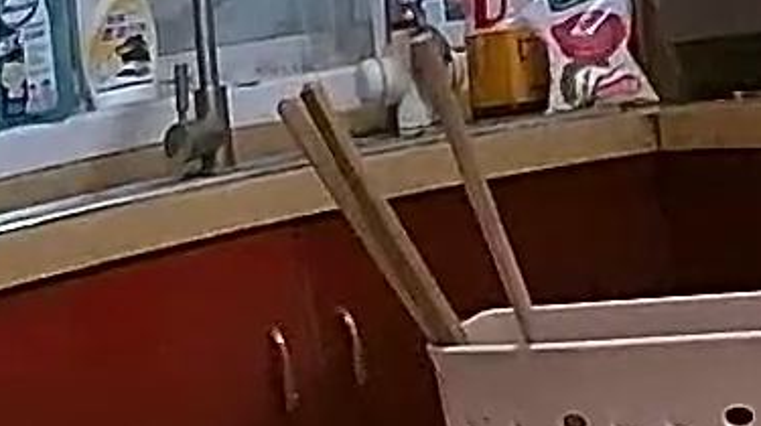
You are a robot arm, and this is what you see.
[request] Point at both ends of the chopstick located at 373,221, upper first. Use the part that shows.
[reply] 292,97 and 456,345
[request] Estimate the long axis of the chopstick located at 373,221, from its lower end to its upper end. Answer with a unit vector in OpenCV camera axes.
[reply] [-0.56, -0.82, -0.11]
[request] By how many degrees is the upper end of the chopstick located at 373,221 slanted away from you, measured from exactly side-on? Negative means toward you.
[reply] -7
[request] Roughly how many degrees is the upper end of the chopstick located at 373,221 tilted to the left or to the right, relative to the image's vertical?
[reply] left by 33 deg
